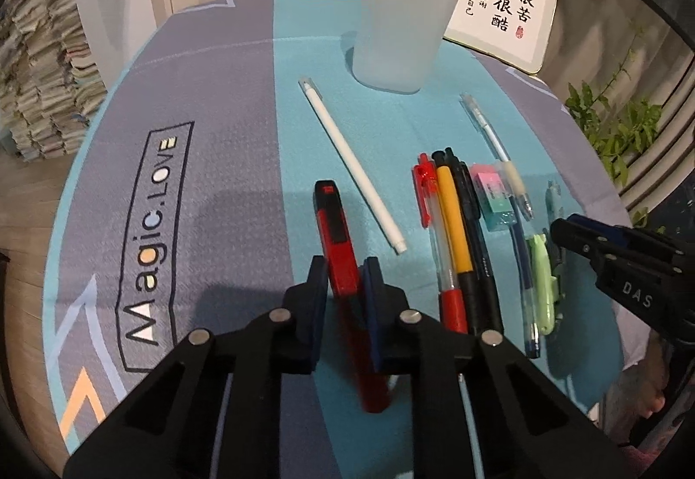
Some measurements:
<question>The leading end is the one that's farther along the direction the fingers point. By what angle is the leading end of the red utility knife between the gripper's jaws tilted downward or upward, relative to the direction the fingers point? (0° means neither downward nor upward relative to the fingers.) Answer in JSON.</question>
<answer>{"direction": "up", "degrees": 46}</answer>
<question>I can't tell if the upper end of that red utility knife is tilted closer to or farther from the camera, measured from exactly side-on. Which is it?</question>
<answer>Farther</answer>
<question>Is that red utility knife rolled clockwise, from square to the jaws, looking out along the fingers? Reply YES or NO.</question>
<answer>NO</answer>
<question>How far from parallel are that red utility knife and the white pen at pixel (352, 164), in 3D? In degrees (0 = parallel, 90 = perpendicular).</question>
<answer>13 degrees</answer>
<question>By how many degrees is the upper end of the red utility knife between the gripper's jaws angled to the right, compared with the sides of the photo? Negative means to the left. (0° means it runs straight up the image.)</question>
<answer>-13</answer>
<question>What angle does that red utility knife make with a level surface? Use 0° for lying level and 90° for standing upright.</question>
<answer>0 degrees</answer>
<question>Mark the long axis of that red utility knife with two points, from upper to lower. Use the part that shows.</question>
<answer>(323, 180) and (376, 413)</answer>
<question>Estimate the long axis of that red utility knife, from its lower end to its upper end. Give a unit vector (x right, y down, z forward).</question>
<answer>(-0.21, -0.92, 0.33)</answer>
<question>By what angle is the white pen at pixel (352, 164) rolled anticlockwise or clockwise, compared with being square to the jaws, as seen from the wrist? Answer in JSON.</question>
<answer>{"direction": "anticlockwise", "degrees": 33}</answer>
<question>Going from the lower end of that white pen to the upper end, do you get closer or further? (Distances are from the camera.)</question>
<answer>Further</answer>
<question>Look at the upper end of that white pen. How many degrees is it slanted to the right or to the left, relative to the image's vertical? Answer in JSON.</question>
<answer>{"direction": "left", "degrees": 30}</answer>
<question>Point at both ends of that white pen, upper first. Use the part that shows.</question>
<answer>(301, 78) and (403, 252)</answer>
